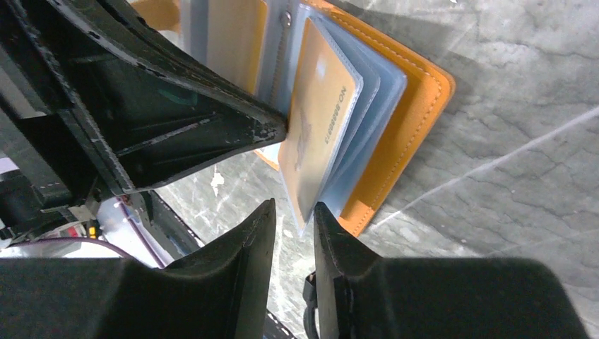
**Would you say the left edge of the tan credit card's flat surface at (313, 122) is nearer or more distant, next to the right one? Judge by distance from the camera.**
More distant

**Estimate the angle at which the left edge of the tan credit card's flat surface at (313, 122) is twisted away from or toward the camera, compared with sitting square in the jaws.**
Away from the camera by 68°

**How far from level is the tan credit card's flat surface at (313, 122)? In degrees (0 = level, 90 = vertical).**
31°

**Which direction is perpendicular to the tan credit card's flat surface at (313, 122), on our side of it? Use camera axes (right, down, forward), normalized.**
[-0.93, 0.07, -0.35]

